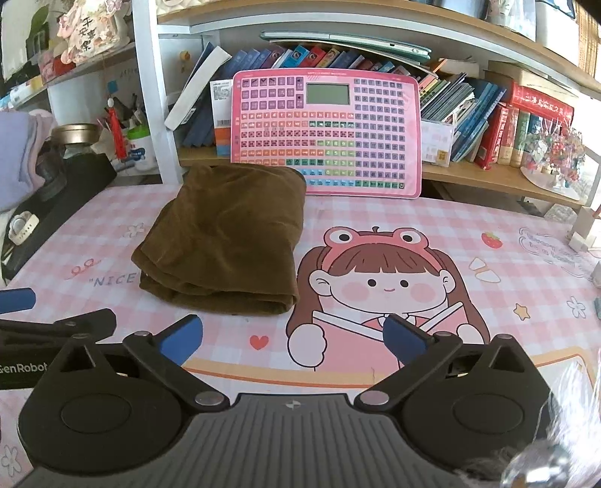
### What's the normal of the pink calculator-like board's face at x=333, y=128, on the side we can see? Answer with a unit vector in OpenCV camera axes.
x=-0.03, y=0.21, z=-0.98

